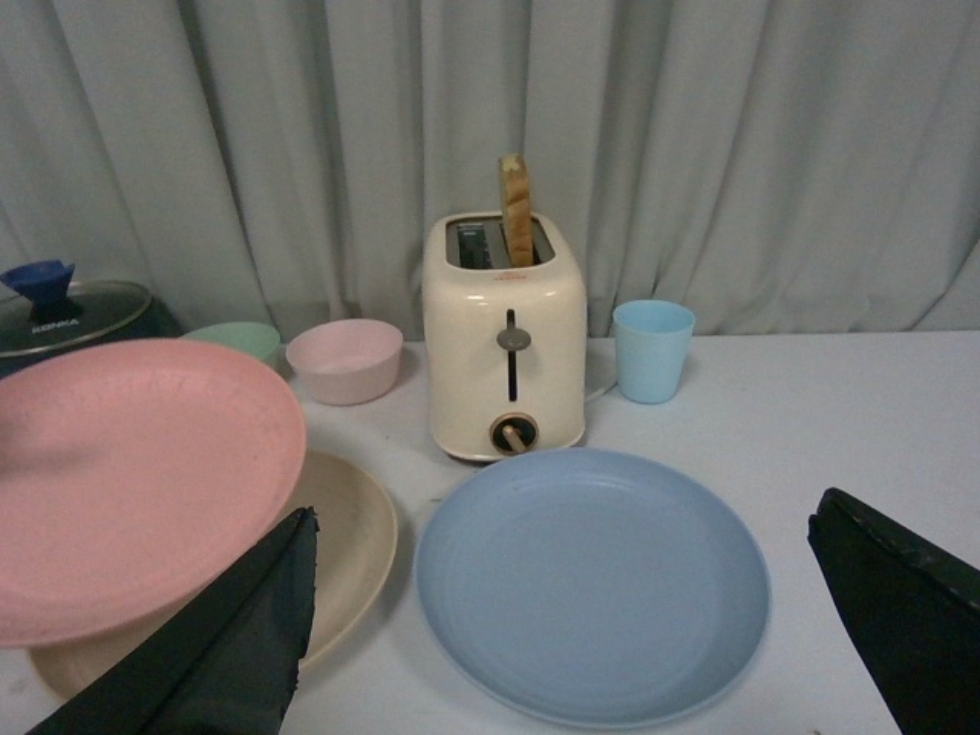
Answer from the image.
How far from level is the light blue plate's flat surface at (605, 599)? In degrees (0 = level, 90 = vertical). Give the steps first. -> Normal (right, down, forward): [-0.04, -0.86, -0.50]
Up: [0.03, -0.85, -0.53]
Result: 4°.
